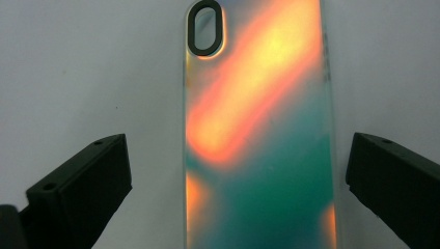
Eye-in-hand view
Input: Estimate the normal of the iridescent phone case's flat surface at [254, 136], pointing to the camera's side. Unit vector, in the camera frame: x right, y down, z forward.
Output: (-0.24, -0.10, -0.96)
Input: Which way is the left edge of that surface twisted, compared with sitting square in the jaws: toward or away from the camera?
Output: away from the camera
